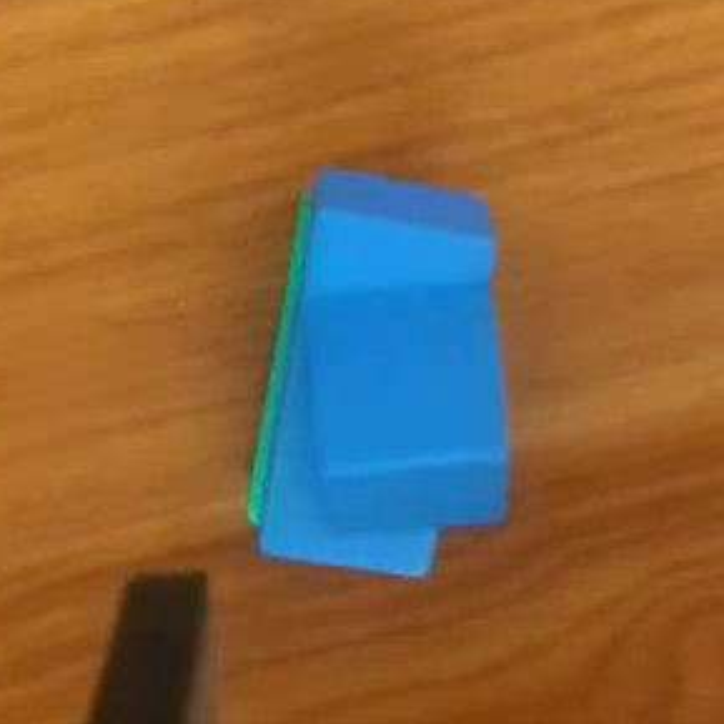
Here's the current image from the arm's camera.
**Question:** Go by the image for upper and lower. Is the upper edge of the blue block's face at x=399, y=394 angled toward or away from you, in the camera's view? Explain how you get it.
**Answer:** Normal (right, down, forward): (-0.05, -0.42, -0.90)
Result: Away.

